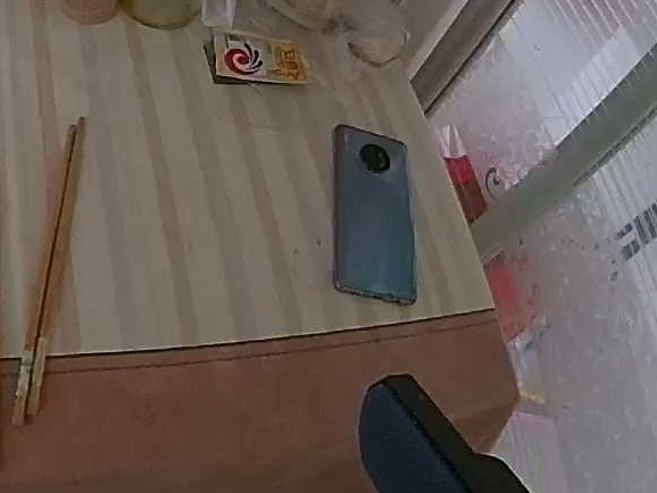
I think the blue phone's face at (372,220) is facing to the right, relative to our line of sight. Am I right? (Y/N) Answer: Y
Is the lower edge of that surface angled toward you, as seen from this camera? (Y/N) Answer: Y
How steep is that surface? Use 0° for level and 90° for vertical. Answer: 1 deg
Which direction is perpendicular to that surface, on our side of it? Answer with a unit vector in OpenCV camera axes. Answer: [0.43, -0.43, -0.79]
